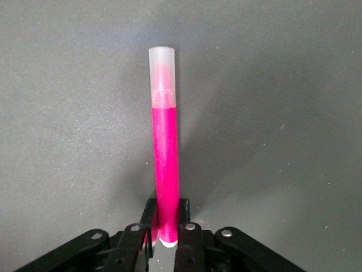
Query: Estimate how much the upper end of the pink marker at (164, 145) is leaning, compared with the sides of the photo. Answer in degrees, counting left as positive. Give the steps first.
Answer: Ends: upper (160, 46); lower (169, 247)
Result: 3
